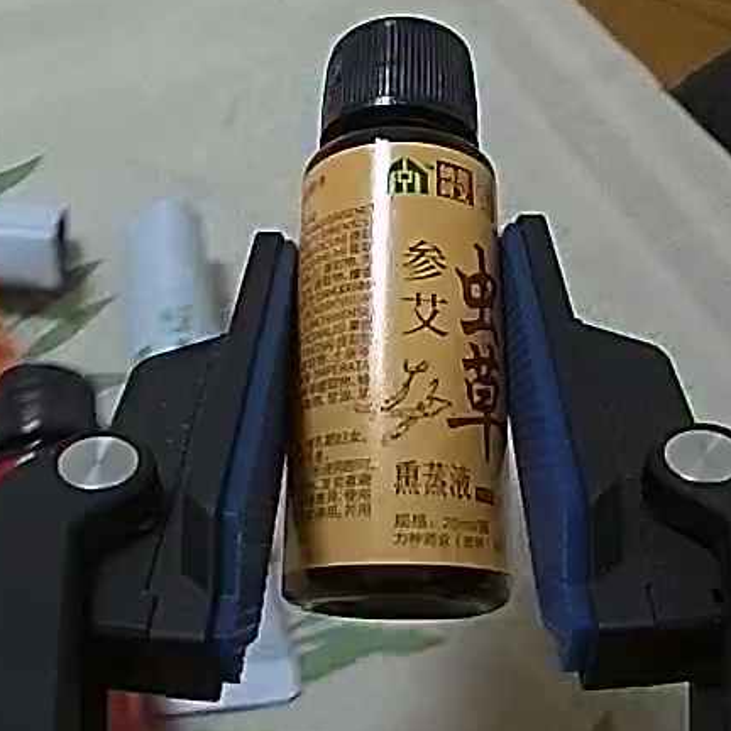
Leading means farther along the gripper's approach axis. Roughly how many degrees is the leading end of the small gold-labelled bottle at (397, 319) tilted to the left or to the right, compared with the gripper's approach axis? to the left by 1 degree
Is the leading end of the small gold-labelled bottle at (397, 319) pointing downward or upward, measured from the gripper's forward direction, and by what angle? upward by 33 degrees
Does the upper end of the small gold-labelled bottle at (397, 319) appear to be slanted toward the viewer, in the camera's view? no
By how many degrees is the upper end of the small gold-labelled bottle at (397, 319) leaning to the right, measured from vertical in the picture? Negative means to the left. -1
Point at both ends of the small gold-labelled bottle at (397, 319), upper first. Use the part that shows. (390, 17) and (404, 618)
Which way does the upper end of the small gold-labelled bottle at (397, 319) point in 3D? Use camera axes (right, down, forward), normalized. x=0.00, y=-0.92, z=0.38
